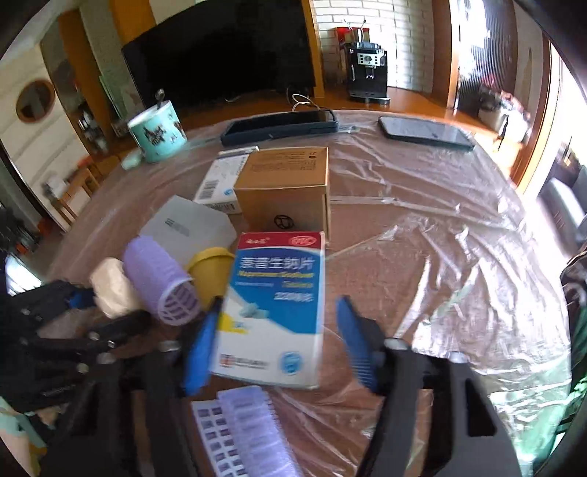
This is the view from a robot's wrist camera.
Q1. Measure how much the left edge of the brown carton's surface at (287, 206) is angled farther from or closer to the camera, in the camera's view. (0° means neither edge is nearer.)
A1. Farther from the camera by 7 degrees

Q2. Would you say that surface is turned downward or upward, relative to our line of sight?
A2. Downward

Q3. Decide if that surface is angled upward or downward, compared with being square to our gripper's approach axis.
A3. Downward

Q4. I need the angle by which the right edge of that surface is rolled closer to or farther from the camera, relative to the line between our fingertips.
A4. Closer to the camera by 6 degrees

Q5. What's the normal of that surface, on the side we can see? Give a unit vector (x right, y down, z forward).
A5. (-0.08, 0.75, -0.66)

